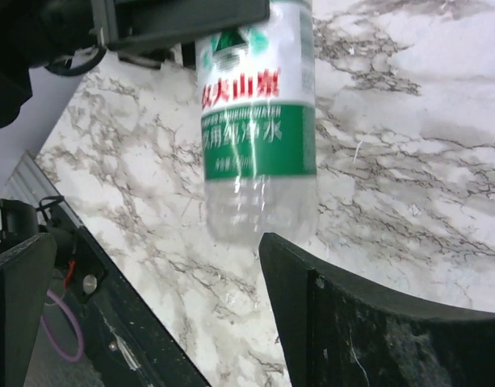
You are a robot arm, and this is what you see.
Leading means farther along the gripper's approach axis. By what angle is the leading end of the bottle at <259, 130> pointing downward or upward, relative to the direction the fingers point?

up by 42°

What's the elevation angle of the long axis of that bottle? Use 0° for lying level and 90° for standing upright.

18°

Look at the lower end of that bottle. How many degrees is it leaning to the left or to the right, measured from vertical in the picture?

right by 3°

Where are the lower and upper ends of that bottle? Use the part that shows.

<264, 245> and <253, 3>

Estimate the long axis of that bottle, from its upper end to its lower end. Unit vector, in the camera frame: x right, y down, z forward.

(0.05, 1.00, 0.04)

